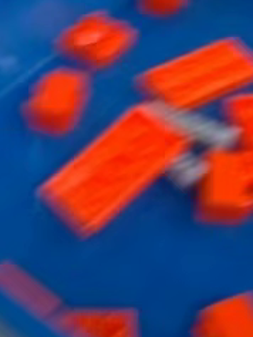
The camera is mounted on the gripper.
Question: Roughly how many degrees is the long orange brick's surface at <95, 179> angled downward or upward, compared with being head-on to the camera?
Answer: 29 degrees upward

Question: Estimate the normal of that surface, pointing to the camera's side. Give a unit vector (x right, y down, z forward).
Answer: (0.01, -0.50, -0.87)

